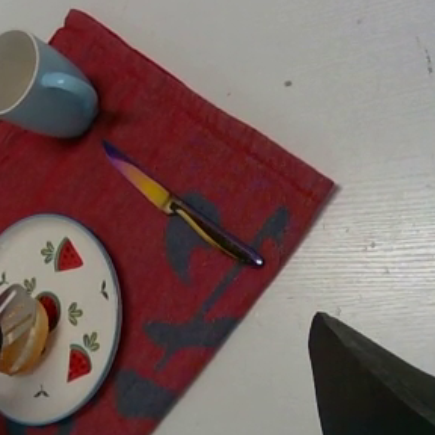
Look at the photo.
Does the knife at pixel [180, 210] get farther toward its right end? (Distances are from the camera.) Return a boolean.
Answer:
false
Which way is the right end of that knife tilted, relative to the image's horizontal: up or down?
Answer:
down
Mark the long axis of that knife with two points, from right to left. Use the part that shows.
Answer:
[260, 269] and [99, 151]
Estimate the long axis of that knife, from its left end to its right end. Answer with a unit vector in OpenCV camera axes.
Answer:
x=0.71, y=0.51, z=-0.49
